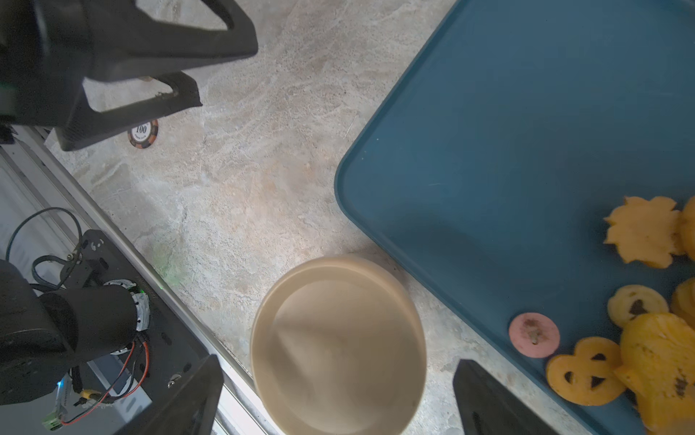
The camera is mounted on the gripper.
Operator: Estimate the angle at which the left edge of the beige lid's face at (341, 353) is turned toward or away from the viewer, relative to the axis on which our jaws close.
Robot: 12 degrees away.
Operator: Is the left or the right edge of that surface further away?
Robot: Left.
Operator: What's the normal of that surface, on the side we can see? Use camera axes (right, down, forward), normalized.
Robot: x=-0.18, y=-0.08, z=-0.98
